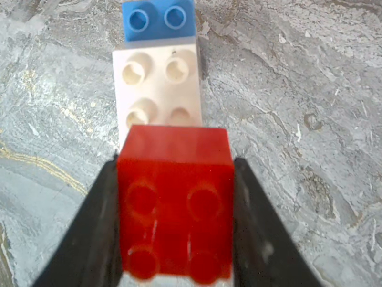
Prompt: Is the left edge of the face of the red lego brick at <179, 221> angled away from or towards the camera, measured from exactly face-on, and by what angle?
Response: 2° away

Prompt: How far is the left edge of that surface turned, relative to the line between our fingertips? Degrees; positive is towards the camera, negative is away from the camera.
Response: -2

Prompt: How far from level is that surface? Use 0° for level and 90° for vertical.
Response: 6°

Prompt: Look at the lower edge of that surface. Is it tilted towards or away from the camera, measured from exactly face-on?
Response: away

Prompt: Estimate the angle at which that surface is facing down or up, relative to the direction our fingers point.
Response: 32° up

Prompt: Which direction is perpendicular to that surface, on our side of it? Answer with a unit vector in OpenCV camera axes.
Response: x=0.00, y=0.31, z=-0.95

